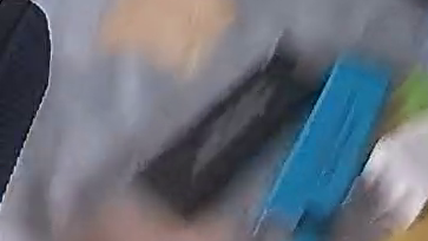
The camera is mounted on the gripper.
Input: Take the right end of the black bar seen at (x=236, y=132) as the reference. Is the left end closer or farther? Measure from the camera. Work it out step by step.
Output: Ends: left (x=156, y=208); right (x=314, y=53)
Axis, right to left (right, down, forward): (-0.66, 0.64, -0.40)
Result: closer
